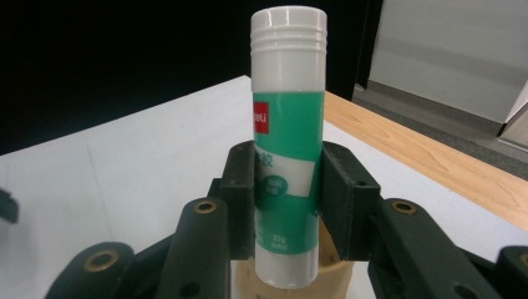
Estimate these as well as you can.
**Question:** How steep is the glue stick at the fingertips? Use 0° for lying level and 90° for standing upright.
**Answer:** 62 degrees.

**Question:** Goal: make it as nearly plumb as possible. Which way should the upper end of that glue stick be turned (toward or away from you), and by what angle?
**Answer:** Turn it 28 degrees toward me.

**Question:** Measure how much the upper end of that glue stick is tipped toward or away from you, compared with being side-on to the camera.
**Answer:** 12 degrees toward.

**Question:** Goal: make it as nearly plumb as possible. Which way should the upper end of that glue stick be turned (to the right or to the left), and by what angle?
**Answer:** Turn it 1 degree left.

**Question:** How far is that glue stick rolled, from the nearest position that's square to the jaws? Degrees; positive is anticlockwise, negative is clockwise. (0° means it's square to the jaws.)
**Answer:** 1

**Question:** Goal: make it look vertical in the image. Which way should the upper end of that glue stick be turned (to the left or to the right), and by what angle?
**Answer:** 0 degrees.

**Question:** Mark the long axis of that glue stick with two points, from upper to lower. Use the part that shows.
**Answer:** x=288, y=6 and x=288, y=288

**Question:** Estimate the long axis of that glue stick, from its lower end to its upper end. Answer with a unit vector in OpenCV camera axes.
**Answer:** (-0.02, -0.98, -0.17)

